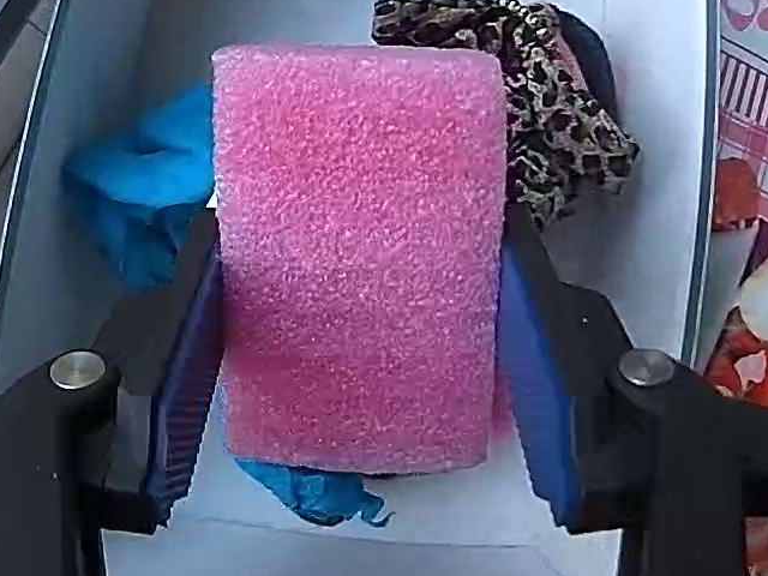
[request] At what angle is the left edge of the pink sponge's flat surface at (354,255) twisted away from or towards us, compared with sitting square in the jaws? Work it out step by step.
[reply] Normal (right, down, forward): [0.08, 0.35, -0.93]
Line between the fingertips: [1.00, 0.00, 0.05]
Result: towards by 2°
